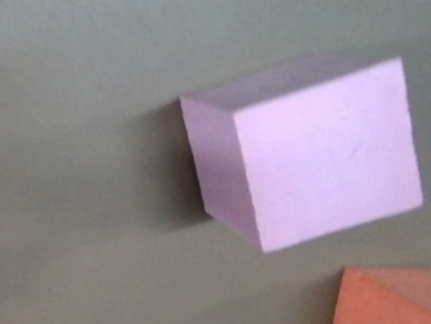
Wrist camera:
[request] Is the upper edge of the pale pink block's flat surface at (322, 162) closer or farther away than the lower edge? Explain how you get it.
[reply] Normal (right, down, forward): [0.38, 0.21, -0.90]
Result: Closer.
